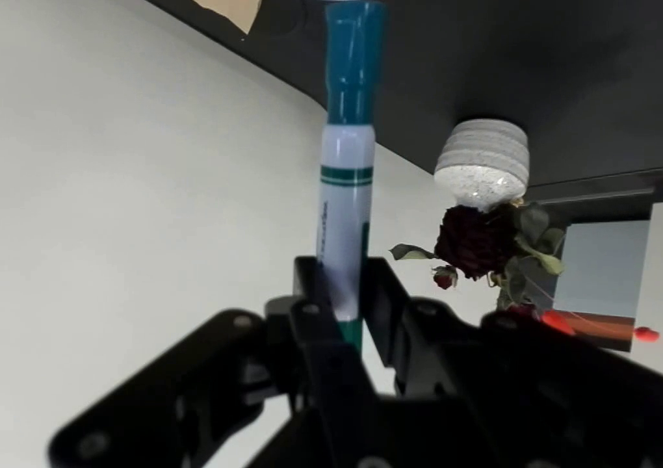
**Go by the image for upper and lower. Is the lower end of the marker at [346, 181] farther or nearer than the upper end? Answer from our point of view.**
farther

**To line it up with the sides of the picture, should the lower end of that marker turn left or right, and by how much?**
turn it 3 degrees right

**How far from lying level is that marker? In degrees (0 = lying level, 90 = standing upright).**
58 degrees

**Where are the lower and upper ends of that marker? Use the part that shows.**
[337, 348] and [357, 0]

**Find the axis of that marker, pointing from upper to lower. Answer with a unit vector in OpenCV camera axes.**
[-0.05, 0.96, 0.27]

